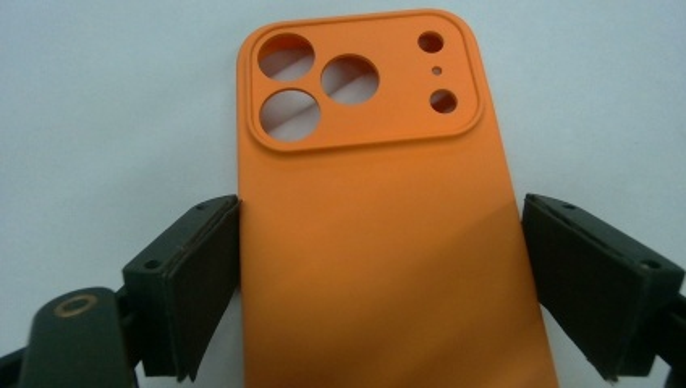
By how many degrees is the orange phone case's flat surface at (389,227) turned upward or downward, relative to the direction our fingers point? 30 degrees upward
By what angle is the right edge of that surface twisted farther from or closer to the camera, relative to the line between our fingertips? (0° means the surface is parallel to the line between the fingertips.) 1 degree closer to the camera
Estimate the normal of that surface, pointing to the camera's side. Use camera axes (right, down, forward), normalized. x=-0.01, y=-0.20, z=-0.98
